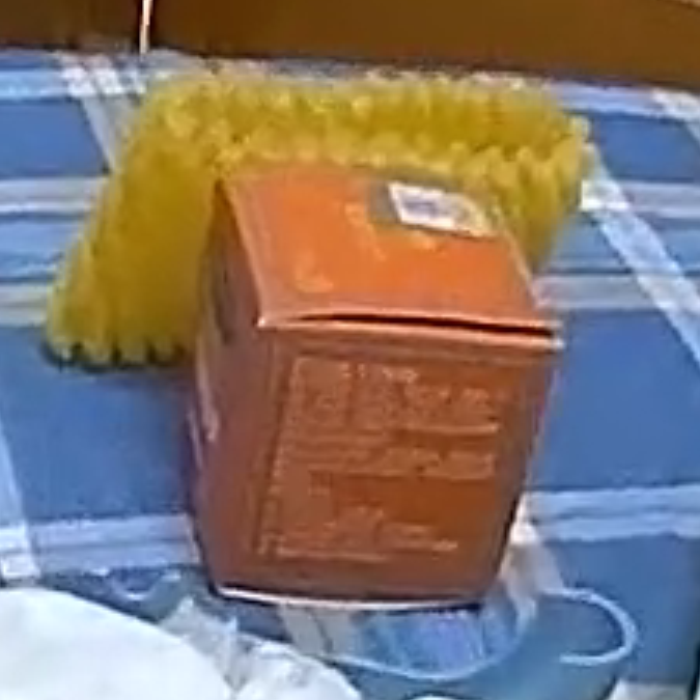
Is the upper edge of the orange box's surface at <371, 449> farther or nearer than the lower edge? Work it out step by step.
Normal (right, down, forward): x=0.17, y=0.54, z=-0.83
Result: Nearer.
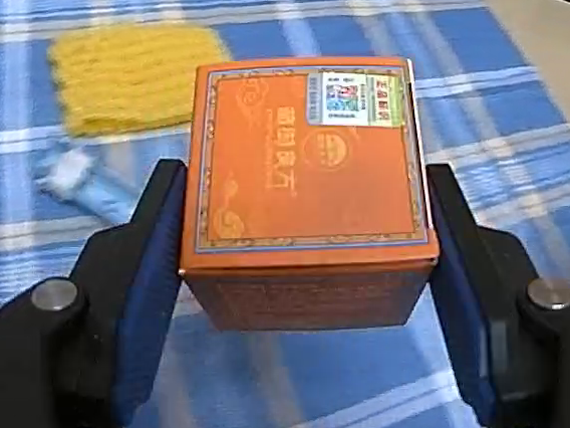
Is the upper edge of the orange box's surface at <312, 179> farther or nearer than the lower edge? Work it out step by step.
Normal (right, down, forward): x=0.00, y=-0.36, z=-0.93
Result: Farther.
